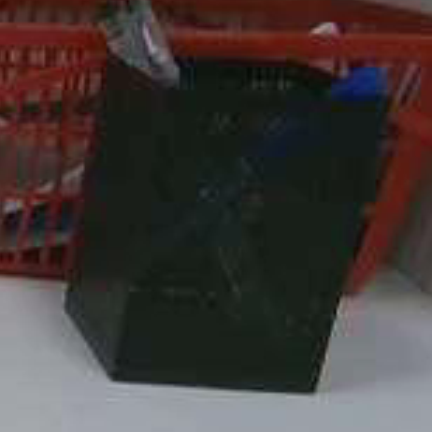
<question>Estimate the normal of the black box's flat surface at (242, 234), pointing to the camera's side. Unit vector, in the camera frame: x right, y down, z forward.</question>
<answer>(0.31, 0.32, -0.90)</answer>
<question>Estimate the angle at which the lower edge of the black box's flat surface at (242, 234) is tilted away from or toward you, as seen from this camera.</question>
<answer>away from me by 21 degrees</answer>
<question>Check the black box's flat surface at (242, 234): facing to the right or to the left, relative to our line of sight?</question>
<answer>to the right</answer>
